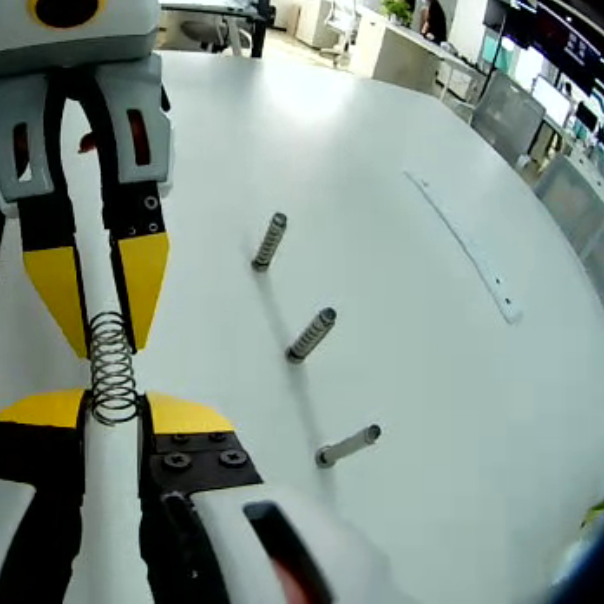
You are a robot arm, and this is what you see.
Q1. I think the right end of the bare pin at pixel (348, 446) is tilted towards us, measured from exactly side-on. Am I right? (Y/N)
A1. Y

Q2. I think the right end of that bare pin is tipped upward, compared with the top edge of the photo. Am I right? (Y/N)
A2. Y

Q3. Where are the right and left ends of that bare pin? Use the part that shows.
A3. (380, 429) and (316, 462)

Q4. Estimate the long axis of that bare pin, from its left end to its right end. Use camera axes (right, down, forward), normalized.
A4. (0.40, -0.57, -0.72)

